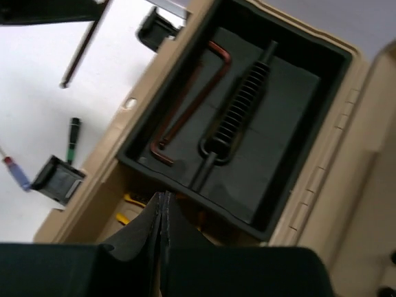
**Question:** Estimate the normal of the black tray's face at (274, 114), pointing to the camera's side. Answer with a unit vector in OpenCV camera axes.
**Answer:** (0.12, -0.27, -0.95)

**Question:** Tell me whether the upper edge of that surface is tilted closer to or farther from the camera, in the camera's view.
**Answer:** Farther

